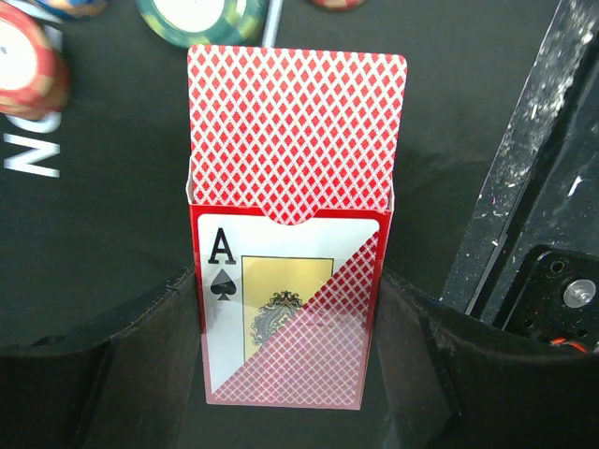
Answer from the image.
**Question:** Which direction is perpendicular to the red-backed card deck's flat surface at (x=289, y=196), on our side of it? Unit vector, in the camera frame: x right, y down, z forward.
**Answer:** [0.02, 0.32, -0.95]

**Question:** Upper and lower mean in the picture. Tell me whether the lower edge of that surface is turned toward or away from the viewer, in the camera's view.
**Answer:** away from the viewer

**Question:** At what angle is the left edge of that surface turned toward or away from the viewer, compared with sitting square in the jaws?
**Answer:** 0 degrees

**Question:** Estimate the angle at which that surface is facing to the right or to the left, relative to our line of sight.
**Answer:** 0 degrees

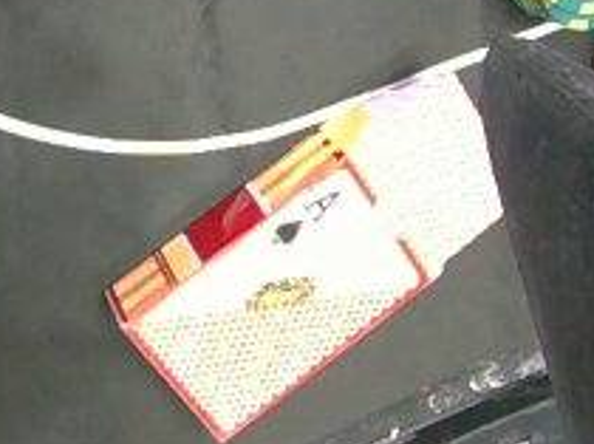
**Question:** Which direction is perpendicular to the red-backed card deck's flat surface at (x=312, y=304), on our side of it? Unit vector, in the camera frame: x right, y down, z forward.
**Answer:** [0.41, 0.46, -0.79]

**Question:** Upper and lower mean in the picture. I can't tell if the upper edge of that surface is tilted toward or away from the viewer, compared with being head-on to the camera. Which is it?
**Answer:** toward the viewer

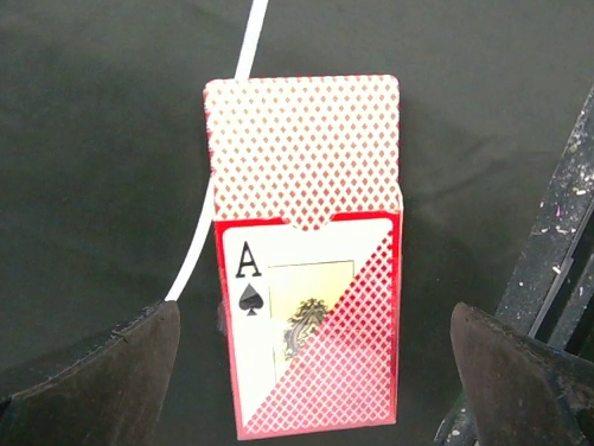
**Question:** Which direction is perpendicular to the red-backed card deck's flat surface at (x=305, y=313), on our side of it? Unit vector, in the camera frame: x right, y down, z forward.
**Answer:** [0.06, 0.19, -0.98]

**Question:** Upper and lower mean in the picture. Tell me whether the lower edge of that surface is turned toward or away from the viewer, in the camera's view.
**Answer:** away from the viewer

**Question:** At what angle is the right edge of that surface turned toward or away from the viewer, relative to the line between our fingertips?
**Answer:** away from the viewer by 6 degrees

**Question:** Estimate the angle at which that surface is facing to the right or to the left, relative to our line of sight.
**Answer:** to the right by 5 degrees

